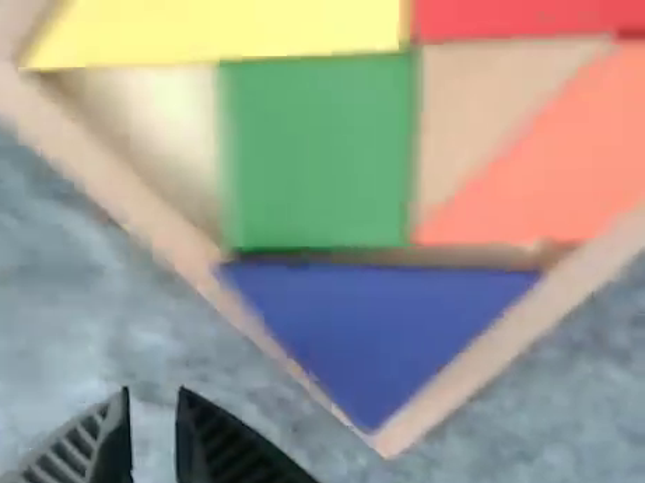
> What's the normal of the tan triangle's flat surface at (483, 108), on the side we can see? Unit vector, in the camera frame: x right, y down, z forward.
(0.14, 0.27, -0.95)
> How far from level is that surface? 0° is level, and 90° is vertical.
1°
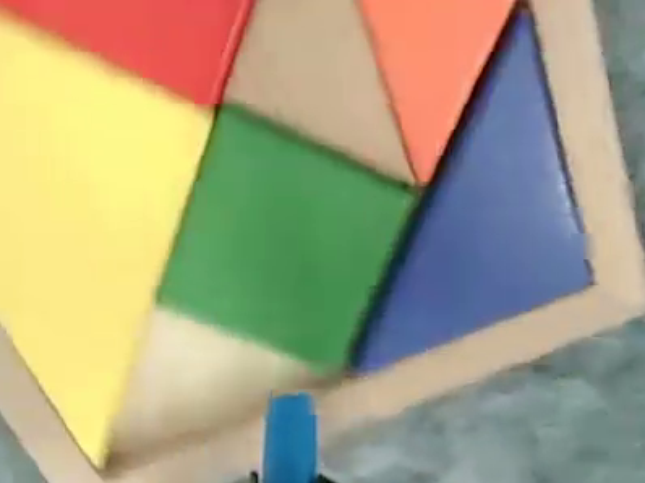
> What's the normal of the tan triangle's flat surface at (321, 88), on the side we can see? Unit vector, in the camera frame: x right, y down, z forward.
(0.12, 0.28, -0.95)
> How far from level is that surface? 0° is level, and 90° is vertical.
2°
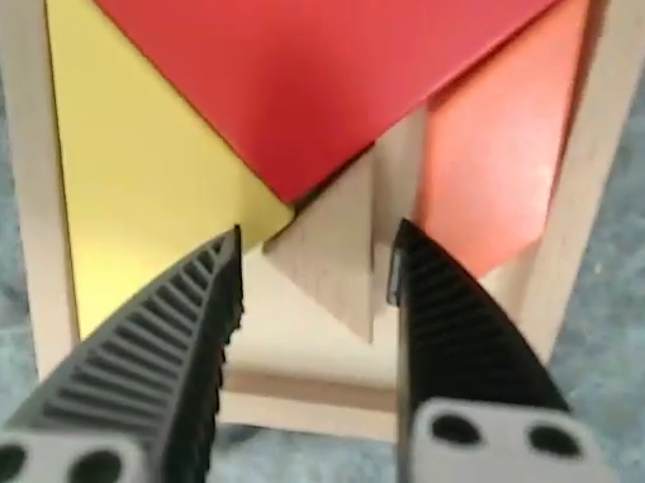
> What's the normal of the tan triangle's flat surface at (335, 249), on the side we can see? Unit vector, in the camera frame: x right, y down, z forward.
(-0.27, 0.40, -0.87)
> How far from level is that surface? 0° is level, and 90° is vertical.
16°
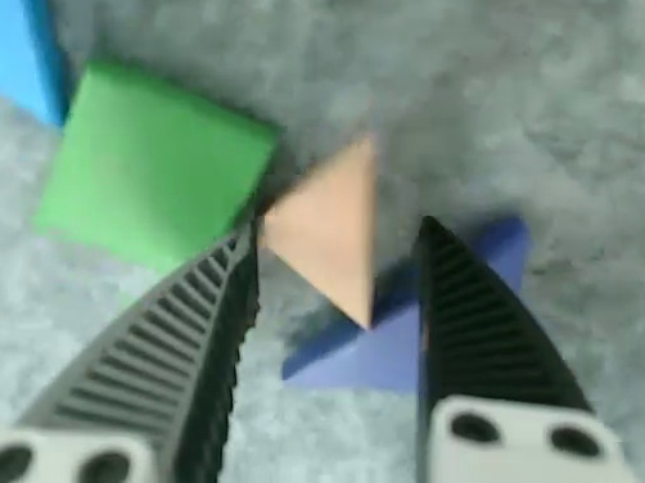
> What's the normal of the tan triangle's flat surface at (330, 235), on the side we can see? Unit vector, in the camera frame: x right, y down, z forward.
(-0.04, 0.65, -0.76)
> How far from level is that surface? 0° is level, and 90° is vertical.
6°
